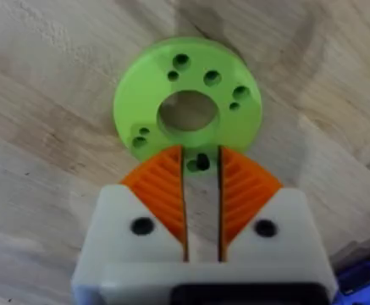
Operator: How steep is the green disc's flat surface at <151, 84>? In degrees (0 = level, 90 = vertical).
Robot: 1°
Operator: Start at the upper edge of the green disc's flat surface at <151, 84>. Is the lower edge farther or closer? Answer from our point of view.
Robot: farther
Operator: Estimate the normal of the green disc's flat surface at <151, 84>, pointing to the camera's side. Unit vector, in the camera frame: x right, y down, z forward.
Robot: [0.01, 0.54, -0.84]
